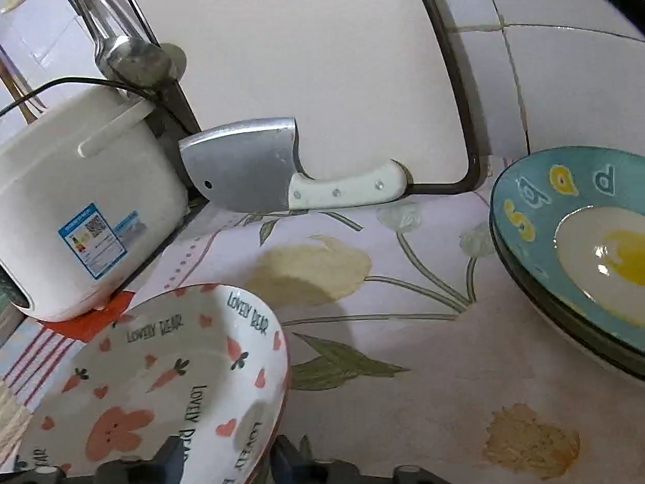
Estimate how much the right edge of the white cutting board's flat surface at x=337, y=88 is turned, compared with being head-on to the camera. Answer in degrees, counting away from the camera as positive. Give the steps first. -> Normal (right, down, forward): (-0.47, 0.46, -0.75)
Result: -25
